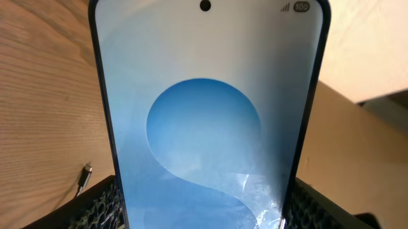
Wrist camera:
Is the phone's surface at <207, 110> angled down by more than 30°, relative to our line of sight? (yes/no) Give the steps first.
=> Normal (right, down, forward): x=-0.05, y=0.35, z=-0.94
Result: No.
